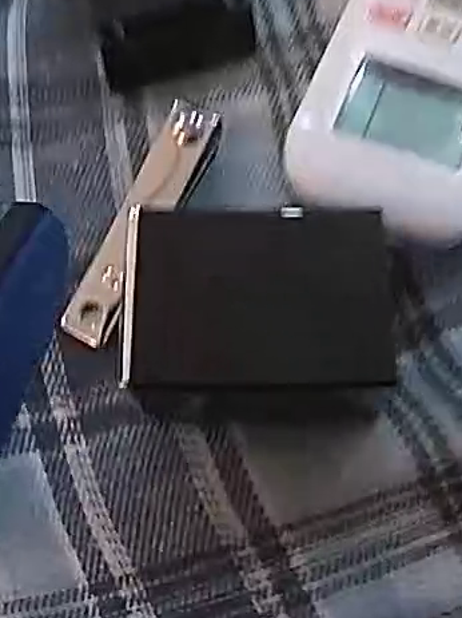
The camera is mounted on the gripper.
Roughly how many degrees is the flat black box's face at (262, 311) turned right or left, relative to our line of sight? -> 1° left
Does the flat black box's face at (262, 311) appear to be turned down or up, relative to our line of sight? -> Up
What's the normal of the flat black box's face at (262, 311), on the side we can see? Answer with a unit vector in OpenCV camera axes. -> [-0.04, -0.31, -0.95]
